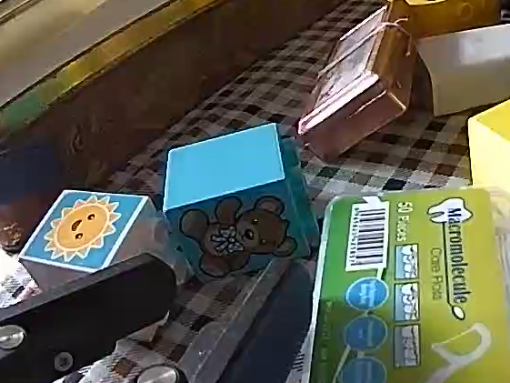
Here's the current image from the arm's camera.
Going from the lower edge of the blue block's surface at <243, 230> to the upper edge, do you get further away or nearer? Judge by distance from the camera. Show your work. Normal (right, down, forward): (0.03, 0.59, -0.81)
Result: Nearer.
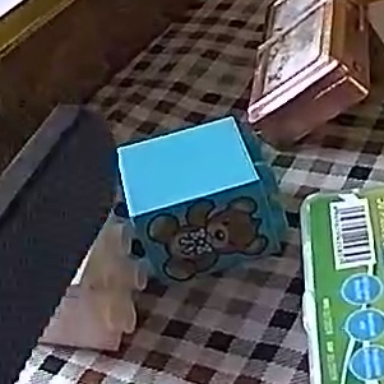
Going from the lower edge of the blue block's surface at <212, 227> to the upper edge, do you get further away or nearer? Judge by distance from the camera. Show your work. Normal (right, down, forward): (0.17, 0.61, -0.77)
Result: Nearer.
